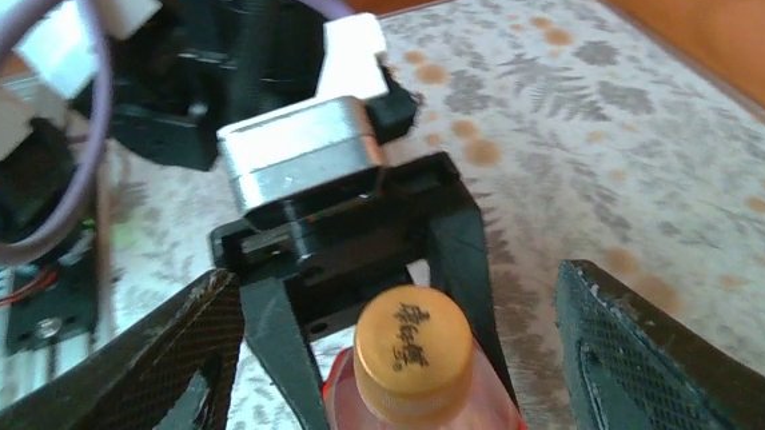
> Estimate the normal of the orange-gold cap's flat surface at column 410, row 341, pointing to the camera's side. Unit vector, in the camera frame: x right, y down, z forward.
[-0.04, -0.61, -0.79]
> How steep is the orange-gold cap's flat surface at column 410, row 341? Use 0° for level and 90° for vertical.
2 degrees
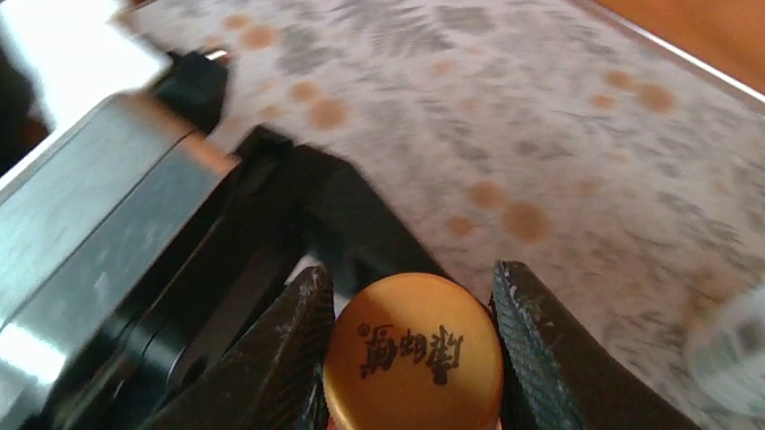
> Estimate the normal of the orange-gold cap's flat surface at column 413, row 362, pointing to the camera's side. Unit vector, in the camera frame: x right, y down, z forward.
[-0.03, -0.47, -0.88]
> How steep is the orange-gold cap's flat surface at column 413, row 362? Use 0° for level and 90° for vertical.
1 degree
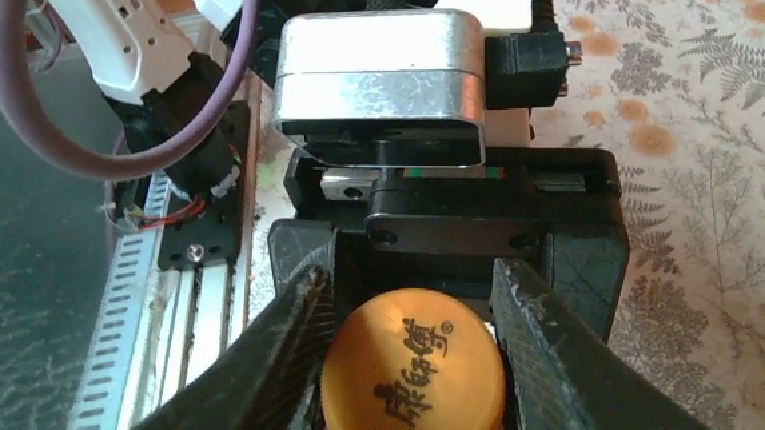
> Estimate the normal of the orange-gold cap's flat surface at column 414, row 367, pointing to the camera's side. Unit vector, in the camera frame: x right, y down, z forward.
[-0.17, -0.41, -0.90]
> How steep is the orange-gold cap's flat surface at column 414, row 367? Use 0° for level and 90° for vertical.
8 degrees
